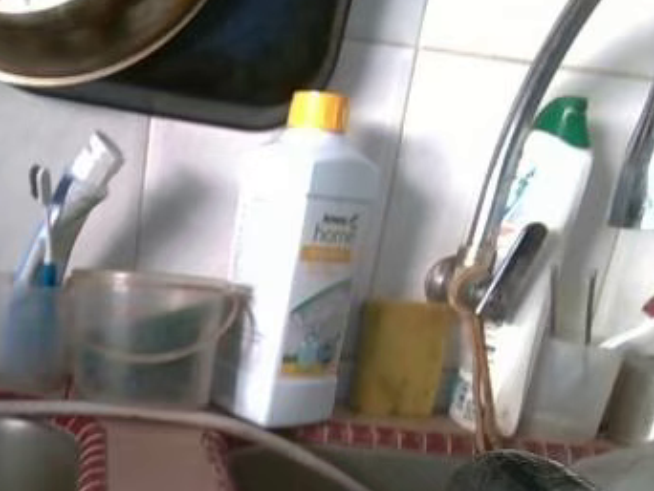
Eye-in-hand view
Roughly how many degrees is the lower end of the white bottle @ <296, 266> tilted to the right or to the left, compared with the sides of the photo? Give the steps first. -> Ends: lower <274, 426>; upper <320, 92>
Result: 8° left
